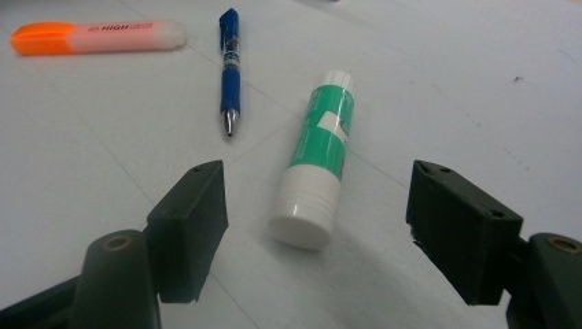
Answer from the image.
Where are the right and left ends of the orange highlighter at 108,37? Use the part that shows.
186,33 and 9,40
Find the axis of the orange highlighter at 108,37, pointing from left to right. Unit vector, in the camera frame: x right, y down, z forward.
(1.00, -0.07, 0.06)
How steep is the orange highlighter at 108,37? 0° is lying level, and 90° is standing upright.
0°
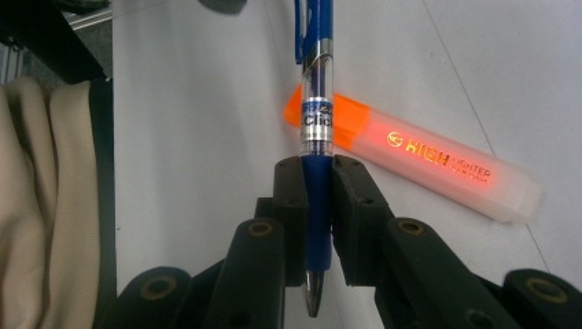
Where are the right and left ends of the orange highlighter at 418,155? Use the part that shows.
538,206 and 324,115
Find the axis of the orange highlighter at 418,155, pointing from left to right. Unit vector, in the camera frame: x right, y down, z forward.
(0.86, 0.42, -0.28)
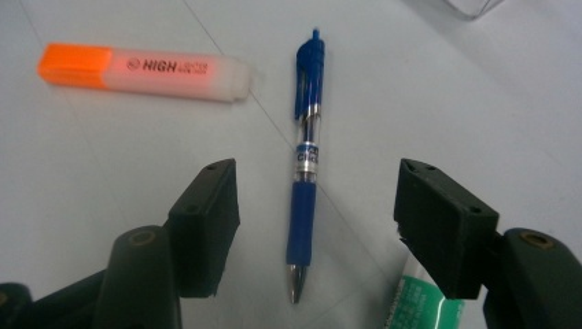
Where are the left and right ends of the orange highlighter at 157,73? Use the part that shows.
36,62 and 250,80
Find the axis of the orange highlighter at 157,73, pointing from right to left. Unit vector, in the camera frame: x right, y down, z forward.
(-0.99, -0.10, 0.07)
